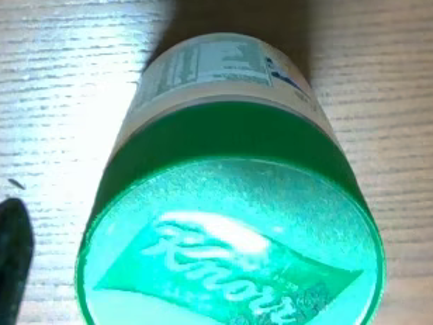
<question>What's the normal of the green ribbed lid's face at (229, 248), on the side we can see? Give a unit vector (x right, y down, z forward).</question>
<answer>x=-0.02, y=0.48, z=-0.88</answer>
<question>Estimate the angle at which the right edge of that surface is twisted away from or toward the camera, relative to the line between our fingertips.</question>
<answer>2 deg away.</answer>
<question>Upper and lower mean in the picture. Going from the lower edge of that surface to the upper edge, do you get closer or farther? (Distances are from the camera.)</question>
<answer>Closer.</answer>
